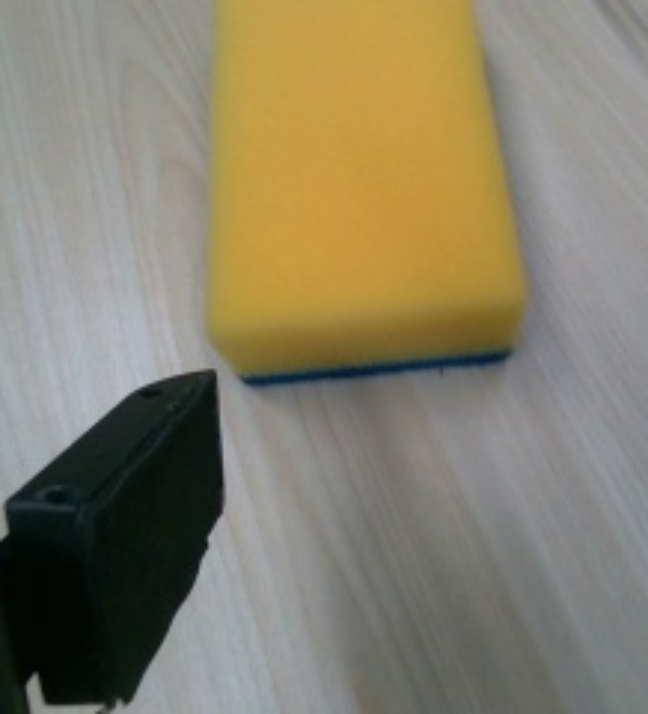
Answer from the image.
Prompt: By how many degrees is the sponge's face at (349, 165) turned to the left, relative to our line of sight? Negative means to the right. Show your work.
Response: Normal (right, down, forward): x=-0.14, y=-0.35, z=-0.92
Result: 7

